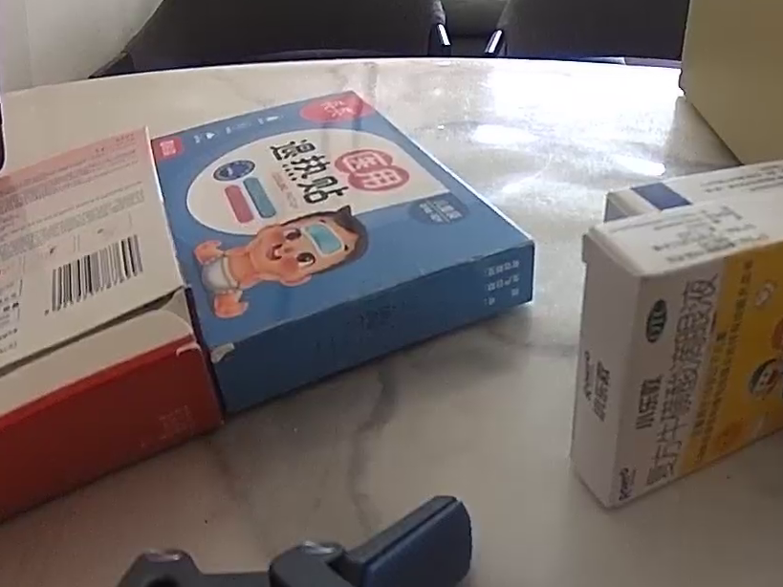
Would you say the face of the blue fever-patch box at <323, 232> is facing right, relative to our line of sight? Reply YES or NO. NO
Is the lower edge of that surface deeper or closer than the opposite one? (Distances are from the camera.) Closer.
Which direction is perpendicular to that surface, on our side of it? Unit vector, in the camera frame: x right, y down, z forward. [-0.08, -0.82, -0.56]
